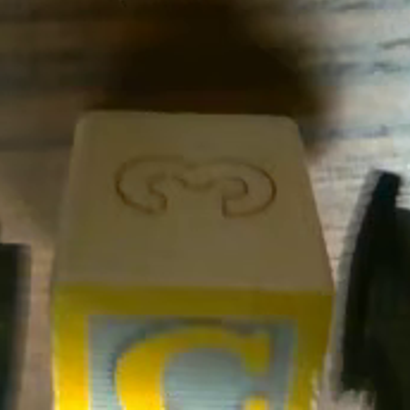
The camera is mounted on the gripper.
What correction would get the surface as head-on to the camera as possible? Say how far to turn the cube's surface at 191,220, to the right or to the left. Turn it 6° left
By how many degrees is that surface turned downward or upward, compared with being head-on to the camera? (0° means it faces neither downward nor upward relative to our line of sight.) 43° up
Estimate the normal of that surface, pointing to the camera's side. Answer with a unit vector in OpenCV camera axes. x=0.09, y=-0.69, z=-0.71
